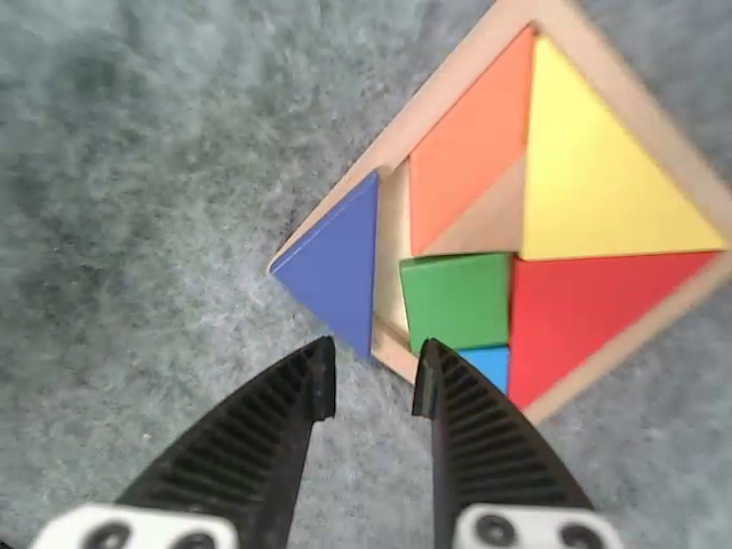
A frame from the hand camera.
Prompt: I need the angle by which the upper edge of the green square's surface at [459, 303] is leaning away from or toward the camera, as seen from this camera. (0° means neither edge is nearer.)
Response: 28 deg toward the camera

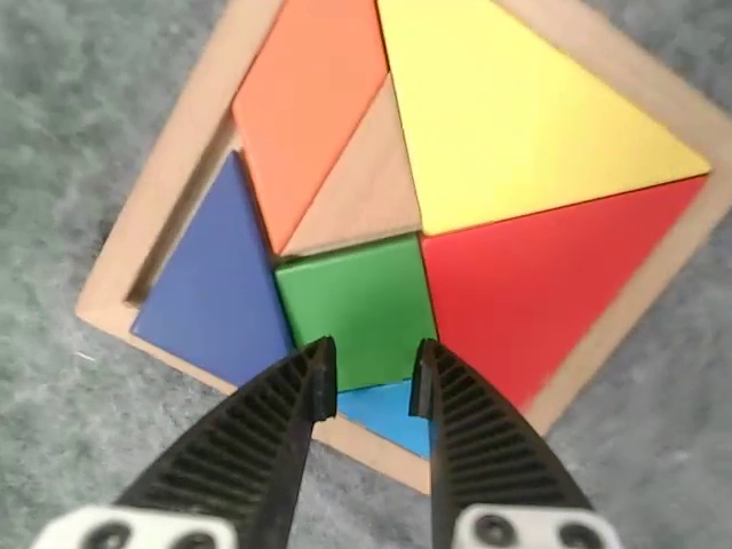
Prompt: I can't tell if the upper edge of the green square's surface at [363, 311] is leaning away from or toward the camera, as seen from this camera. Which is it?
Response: toward the camera

